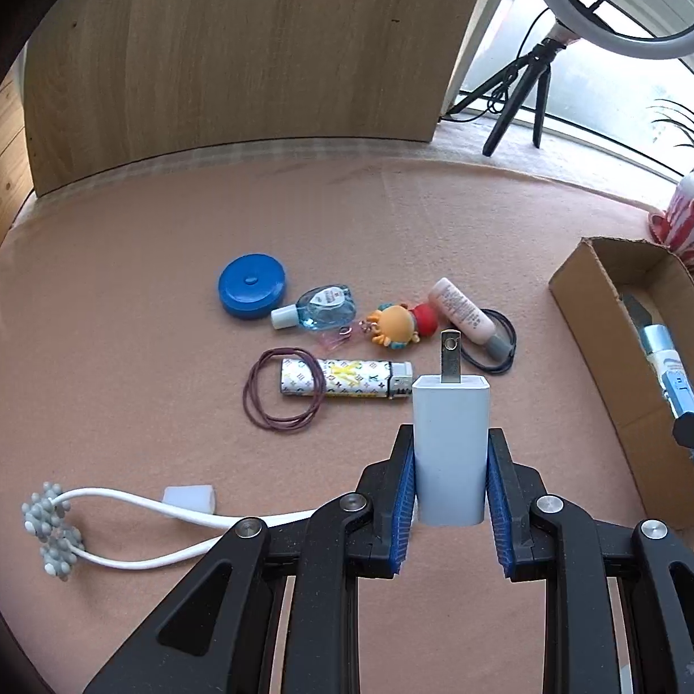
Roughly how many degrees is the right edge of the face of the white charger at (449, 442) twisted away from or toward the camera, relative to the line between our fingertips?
toward by 6 deg
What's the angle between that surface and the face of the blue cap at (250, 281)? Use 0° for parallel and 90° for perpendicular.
34 deg
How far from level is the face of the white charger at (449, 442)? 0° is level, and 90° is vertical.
34 deg
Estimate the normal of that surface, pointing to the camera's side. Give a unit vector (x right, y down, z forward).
x=-0.38, y=-0.09, z=-0.92
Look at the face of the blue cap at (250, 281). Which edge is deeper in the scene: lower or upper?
upper
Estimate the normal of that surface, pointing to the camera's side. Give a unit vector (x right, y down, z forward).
x=0.08, y=-0.45, z=-0.89
